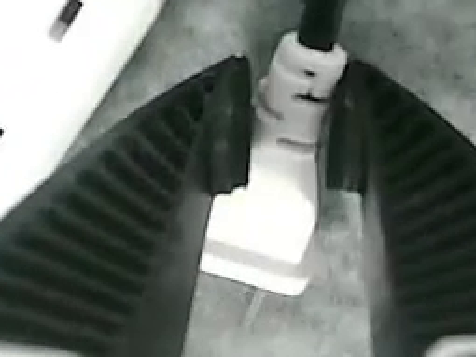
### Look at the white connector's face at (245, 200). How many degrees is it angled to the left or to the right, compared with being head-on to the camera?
left by 16 degrees

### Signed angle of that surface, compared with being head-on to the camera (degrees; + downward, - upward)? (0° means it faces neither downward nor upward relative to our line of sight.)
29

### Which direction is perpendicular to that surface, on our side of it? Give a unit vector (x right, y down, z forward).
x=-0.25, y=0.44, z=-0.86

